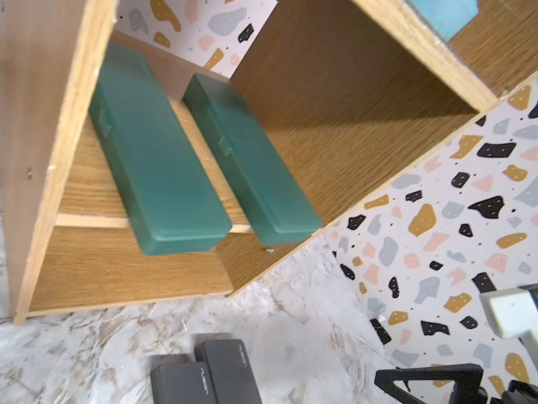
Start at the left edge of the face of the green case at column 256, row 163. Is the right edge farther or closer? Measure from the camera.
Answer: farther
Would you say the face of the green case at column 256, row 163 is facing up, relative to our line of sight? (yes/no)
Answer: yes
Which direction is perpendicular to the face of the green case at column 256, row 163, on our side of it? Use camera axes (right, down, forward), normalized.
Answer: x=0.65, y=-0.61, z=-0.46
